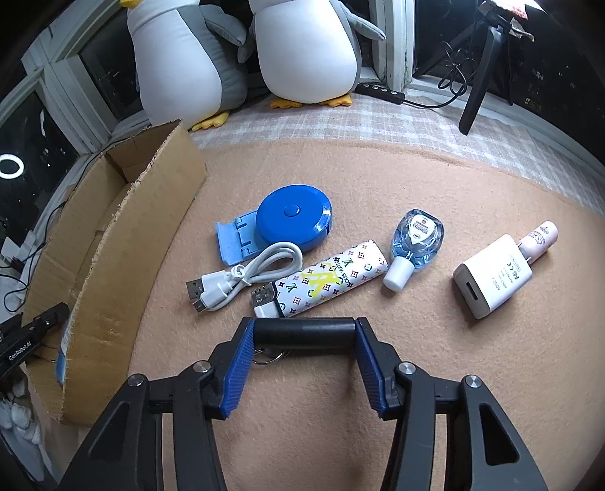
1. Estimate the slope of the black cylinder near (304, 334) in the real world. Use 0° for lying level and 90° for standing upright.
7 degrees
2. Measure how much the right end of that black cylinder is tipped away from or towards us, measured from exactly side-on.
towards us by 1 degree
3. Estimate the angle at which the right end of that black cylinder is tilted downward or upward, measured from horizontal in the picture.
downward by 1 degree
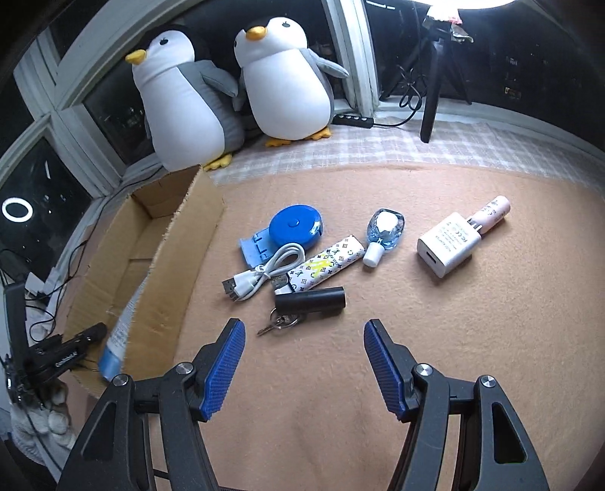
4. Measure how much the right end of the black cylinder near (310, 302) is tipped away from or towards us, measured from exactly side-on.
towards us by 2 degrees
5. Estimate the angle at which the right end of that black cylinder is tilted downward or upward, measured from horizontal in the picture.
upward by 7 degrees
